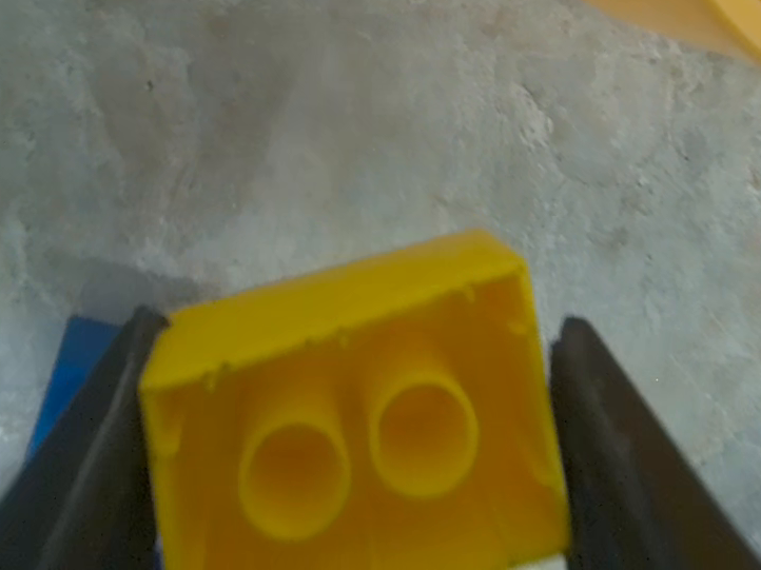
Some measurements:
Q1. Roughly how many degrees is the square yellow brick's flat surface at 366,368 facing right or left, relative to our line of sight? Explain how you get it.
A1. Normal (right, down, forward): x=0.18, y=0.24, z=-0.95
Result: Right by 10°.

